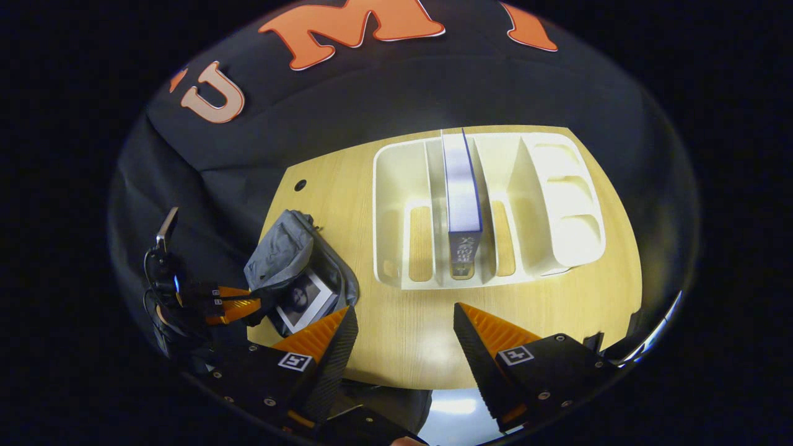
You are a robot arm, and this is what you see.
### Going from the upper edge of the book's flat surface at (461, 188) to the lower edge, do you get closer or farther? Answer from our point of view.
Closer

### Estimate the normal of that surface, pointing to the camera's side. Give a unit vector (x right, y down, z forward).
(-0.24, -0.47, -0.85)

